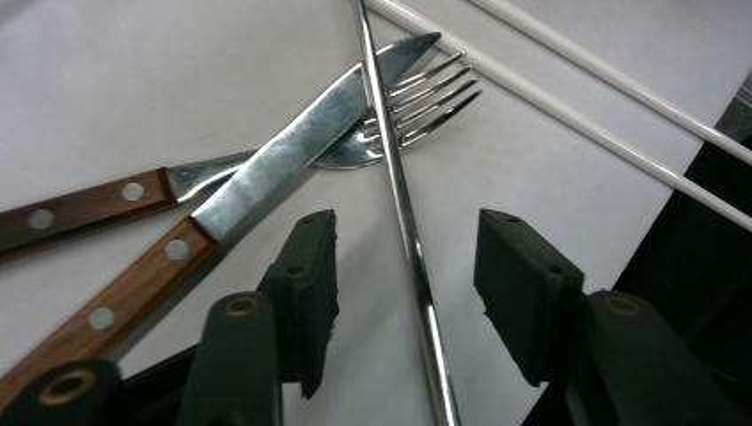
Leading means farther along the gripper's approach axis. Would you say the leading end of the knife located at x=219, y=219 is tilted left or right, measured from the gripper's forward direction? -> right
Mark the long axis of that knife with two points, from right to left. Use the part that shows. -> x=370, y=79 and x=10, y=414
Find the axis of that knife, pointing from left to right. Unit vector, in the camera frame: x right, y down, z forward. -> x=0.66, y=-0.71, z=0.25
